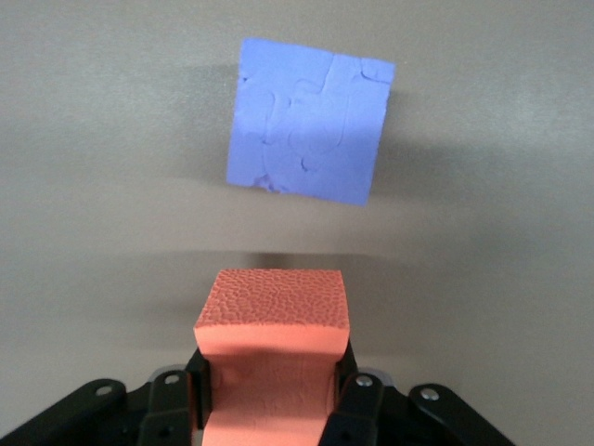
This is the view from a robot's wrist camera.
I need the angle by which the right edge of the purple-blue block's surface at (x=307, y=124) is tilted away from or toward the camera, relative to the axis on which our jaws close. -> away from the camera by 2°
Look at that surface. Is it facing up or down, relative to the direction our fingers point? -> down
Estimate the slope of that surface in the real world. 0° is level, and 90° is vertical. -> 1°
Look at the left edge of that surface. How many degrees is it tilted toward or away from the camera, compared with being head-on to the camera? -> toward the camera by 3°
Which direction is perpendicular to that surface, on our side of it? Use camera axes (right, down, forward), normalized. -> [0.02, 0.22, -0.98]
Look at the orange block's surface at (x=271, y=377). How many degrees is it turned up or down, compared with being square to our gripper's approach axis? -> down by 10°
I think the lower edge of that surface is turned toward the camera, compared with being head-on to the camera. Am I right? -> no
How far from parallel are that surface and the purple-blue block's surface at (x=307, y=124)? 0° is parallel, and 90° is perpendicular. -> 1°
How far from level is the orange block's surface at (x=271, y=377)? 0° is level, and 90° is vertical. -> 0°
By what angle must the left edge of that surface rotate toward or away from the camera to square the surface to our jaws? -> turn it away from the camera by 1°
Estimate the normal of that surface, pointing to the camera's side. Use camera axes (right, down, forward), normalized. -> [0.02, 0.24, -0.97]
